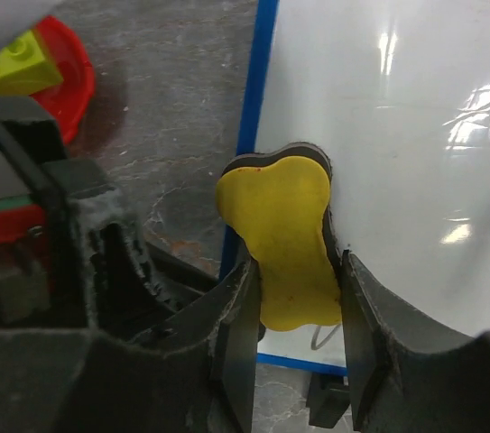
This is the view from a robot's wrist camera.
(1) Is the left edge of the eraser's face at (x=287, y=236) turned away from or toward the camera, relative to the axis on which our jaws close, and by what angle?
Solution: 0°
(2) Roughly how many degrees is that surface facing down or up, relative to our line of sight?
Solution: down by 29°
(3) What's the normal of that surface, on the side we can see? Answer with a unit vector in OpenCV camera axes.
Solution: (-0.15, 0.44, -0.88)
